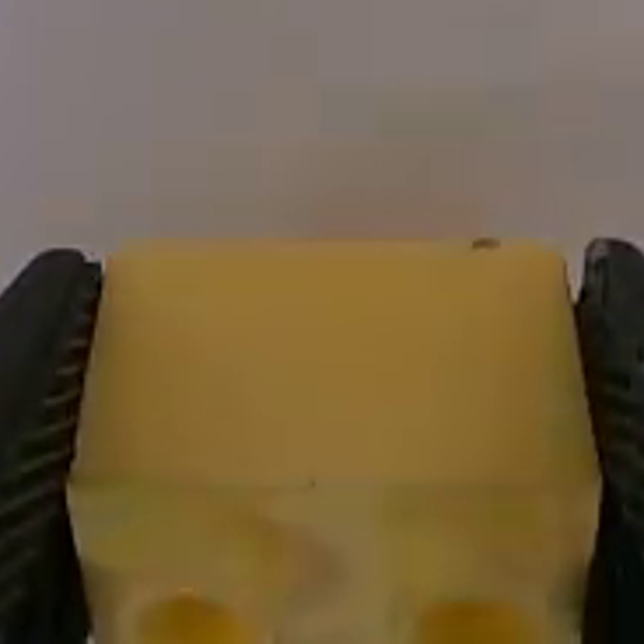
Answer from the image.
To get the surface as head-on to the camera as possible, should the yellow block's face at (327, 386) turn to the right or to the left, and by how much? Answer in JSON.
{"turn": "right", "degrees": 1}
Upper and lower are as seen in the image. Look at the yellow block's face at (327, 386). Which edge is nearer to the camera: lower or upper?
Lower
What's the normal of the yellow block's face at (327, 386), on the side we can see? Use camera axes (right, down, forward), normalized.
(-0.01, -0.62, -0.79)
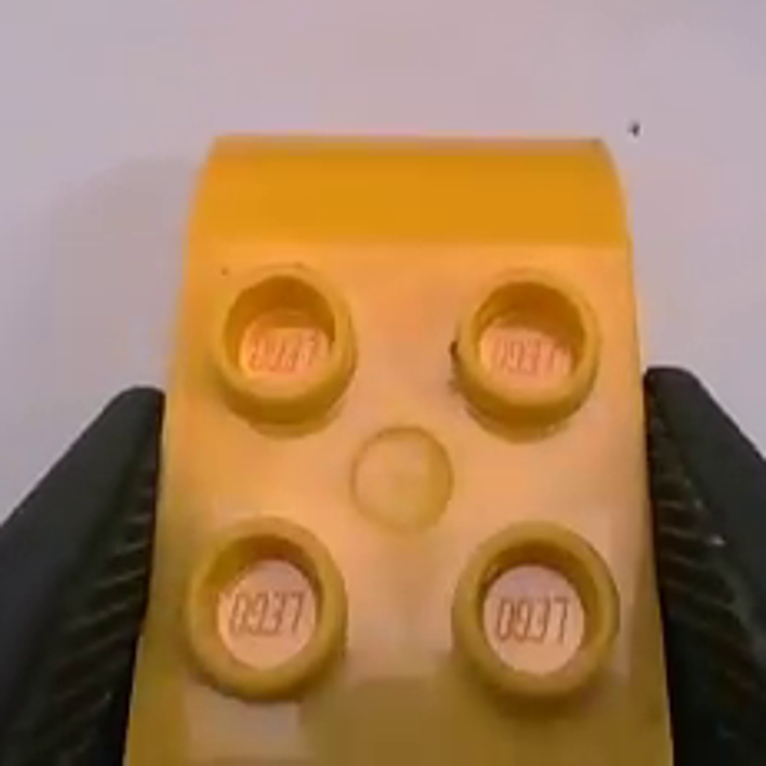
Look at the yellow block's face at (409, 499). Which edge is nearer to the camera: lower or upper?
Lower
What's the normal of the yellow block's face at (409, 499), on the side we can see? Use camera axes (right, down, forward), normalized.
(-0.02, -0.28, -0.96)
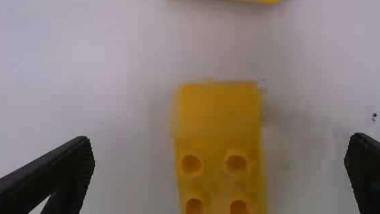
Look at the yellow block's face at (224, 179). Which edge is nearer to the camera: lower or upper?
Upper
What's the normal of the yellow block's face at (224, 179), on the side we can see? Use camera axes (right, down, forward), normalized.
(-0.18, 0.31, -0.93)
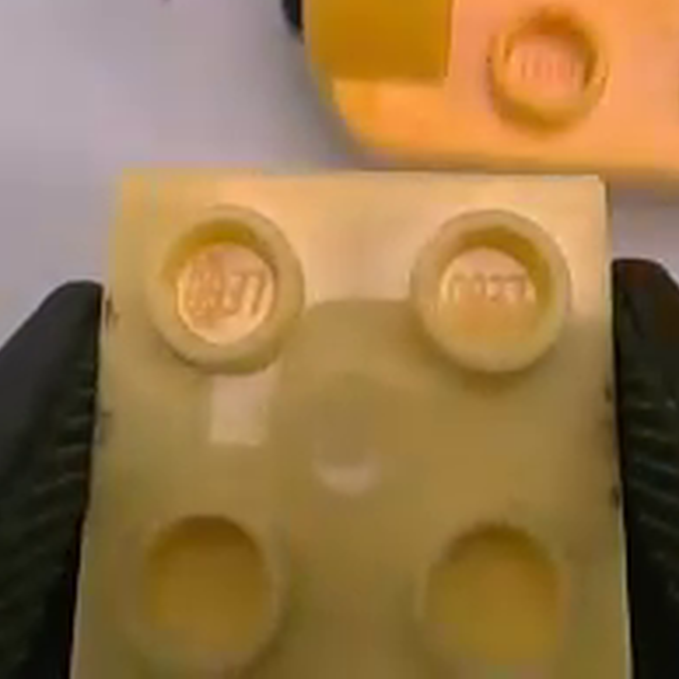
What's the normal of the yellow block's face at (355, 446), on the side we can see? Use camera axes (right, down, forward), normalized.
(-0.07, -0.04, -1.00)
